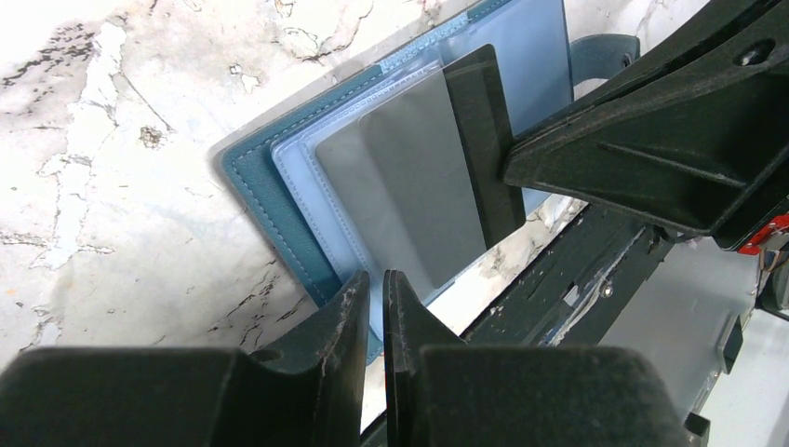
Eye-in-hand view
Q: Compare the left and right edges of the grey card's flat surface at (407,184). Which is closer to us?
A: the left edge
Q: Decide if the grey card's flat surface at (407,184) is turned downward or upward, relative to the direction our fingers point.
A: upward
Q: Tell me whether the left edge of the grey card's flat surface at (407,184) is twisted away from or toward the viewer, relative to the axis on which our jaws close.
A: toward the viewer
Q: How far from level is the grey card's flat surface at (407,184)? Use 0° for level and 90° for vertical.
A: 9 deg
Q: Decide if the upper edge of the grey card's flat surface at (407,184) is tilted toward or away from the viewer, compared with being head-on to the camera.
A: toward the viewer
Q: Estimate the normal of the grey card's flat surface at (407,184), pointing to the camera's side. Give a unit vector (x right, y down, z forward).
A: [0.50, 0.33, -0.80]
